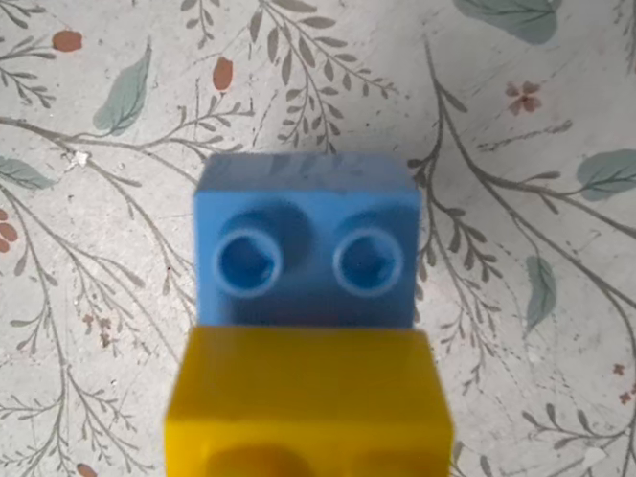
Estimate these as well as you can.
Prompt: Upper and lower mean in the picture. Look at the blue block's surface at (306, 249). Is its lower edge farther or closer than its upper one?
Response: farther

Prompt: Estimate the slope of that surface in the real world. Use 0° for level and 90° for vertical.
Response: 6°

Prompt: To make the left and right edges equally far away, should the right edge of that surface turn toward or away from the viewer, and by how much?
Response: 0°

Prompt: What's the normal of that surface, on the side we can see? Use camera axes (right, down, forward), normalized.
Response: (0.02, 0.27, -0.96)

